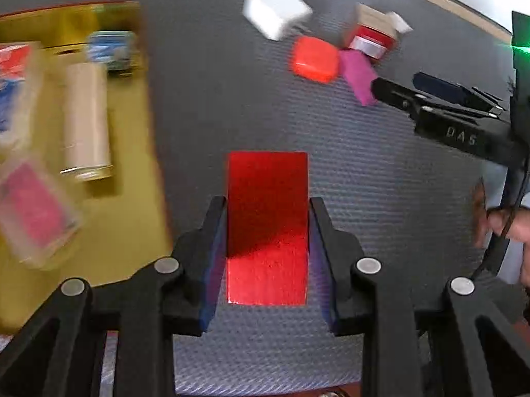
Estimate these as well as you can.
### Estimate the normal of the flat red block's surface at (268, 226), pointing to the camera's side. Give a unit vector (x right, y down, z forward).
(-0.03, 0.07, -1.00)

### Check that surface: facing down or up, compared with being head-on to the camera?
down

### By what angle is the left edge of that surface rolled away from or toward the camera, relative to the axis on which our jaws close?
2° away

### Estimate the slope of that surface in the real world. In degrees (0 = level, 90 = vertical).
25°

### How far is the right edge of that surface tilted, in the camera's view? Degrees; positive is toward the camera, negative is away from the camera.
1

